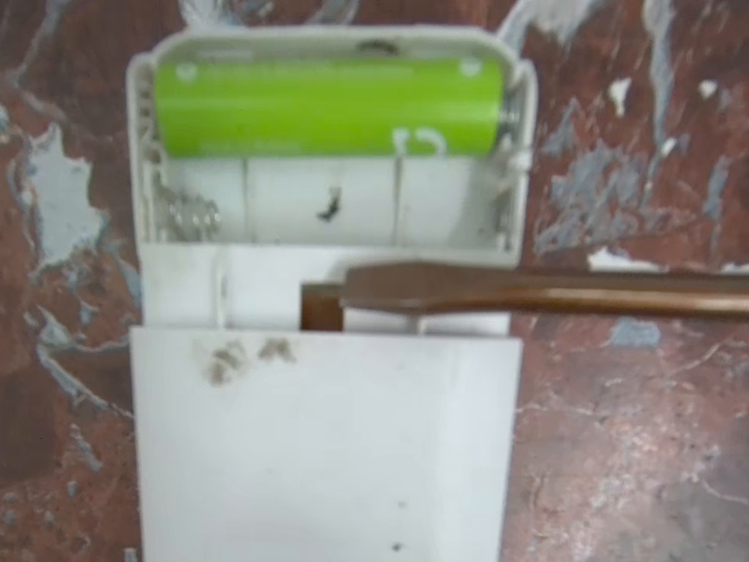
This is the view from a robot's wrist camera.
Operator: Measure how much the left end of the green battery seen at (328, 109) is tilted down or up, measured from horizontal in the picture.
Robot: down by 1°
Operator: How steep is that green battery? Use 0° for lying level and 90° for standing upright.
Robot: 0°
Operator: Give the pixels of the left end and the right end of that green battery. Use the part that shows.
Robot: (155, 112) and (502, 106)
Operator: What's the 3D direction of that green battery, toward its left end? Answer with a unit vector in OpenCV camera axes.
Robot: [-1.00, -0.02, -0.02]
